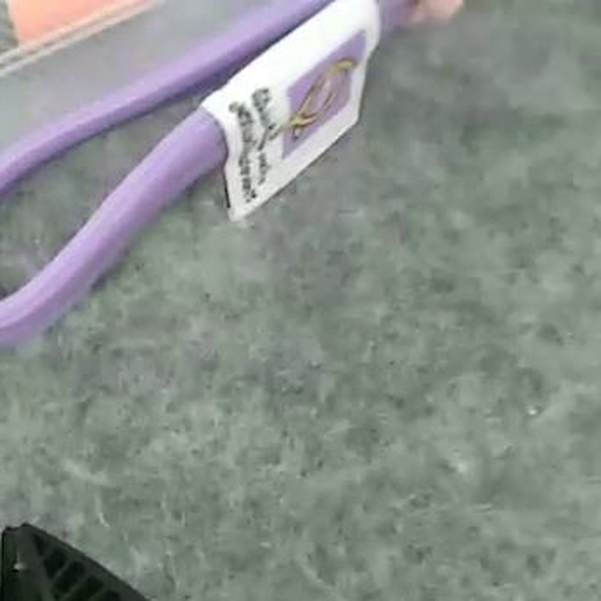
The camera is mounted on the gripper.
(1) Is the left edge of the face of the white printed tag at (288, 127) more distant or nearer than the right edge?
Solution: nearer
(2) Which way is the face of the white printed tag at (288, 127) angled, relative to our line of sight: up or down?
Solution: down
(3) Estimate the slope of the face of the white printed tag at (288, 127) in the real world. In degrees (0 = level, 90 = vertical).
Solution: 58°
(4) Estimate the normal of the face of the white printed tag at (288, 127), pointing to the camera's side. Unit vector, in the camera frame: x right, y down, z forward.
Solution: x=0.69, y=0.52, z=-0.51
